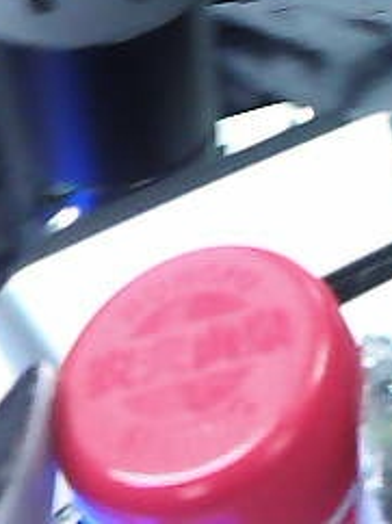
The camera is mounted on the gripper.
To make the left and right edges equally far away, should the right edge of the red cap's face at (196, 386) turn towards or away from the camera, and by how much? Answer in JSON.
{"turn": "away", "degrees": 13}
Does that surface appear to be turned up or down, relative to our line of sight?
up
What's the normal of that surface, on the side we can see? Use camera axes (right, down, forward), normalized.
[-0.18, -0.69, -0.70]
